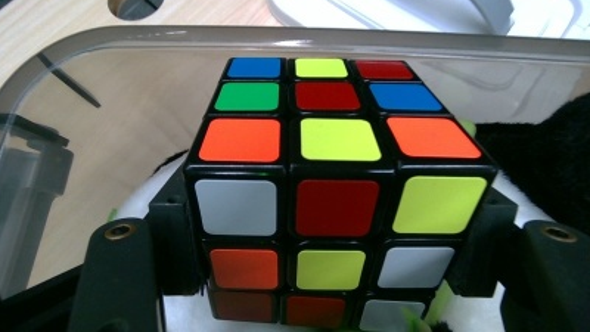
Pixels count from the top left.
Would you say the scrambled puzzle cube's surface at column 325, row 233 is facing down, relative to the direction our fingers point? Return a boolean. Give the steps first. Normal (right, down, forward): (0.01, 0.55, -0.83)
Fingers: (-0.02, -0.33, 0.94)
Result: true
